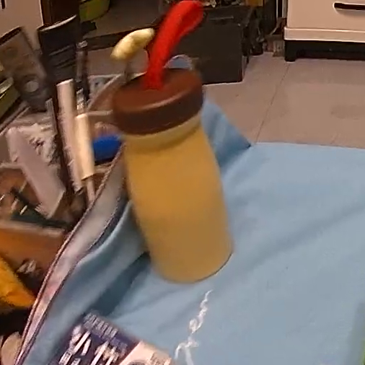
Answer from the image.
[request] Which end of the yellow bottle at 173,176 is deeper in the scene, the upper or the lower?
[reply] lower
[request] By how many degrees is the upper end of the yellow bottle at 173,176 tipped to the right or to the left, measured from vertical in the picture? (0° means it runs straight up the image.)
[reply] left by 11 degrees
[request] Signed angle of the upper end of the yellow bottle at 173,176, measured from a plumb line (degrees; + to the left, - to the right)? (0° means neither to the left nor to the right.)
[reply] -1
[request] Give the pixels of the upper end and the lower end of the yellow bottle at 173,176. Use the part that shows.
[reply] 157,71 and 198,280
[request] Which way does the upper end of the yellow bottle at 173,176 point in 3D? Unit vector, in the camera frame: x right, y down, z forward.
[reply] x=-0.19, y=-0.83, z=-0.52
